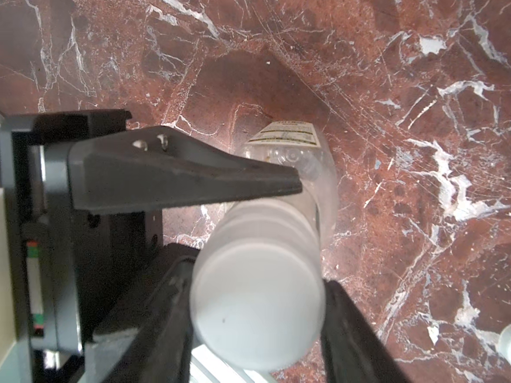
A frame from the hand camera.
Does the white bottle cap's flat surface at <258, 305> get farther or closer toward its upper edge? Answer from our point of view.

Closer.

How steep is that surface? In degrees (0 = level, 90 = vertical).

10°.

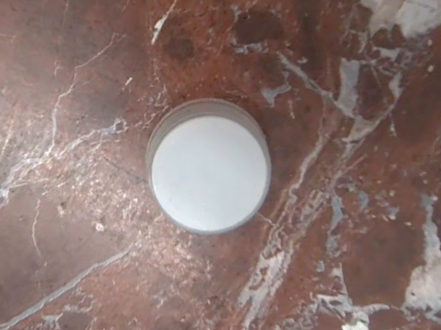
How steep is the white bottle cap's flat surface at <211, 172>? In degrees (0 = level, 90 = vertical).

3°.

